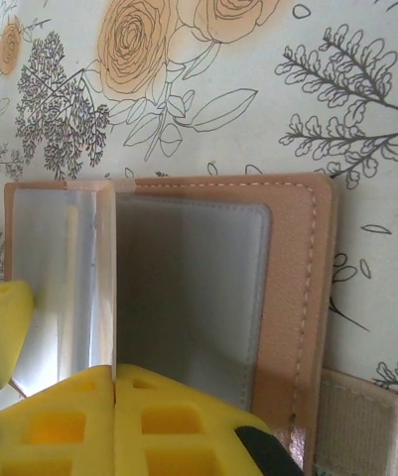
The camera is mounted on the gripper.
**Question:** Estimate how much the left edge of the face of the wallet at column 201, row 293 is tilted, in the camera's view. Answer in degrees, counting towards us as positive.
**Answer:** -38

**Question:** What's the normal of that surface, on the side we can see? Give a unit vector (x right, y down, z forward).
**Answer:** x=-0.61, y=0.01, z=-0.79

